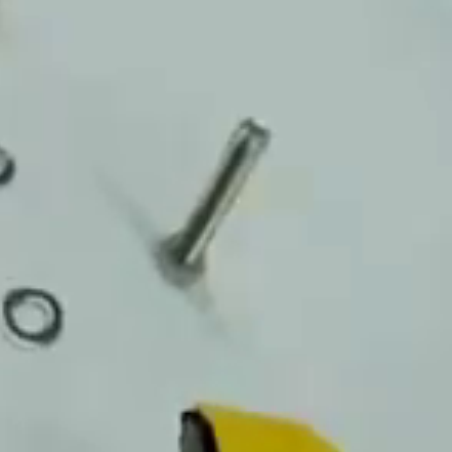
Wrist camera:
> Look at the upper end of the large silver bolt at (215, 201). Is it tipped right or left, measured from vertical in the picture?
Right.
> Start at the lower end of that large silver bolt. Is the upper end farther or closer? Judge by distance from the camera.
Closer.
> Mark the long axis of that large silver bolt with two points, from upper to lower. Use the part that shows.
(258, 123) and (168, 277)
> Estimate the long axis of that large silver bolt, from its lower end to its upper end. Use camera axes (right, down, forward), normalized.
x=0.40, y=-0.60, z=-0.70
